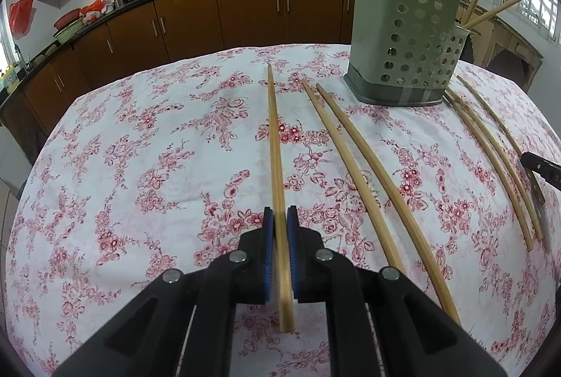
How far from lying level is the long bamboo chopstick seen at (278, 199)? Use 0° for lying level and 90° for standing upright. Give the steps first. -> Ends: upper (270, 64); lower (287, 333)
Axis, lower to upper (right, down, forward): (-0.06, -0.85, 0.52)
Up: (-0.03, -0.52, -0.85)
Result: 0 degrees
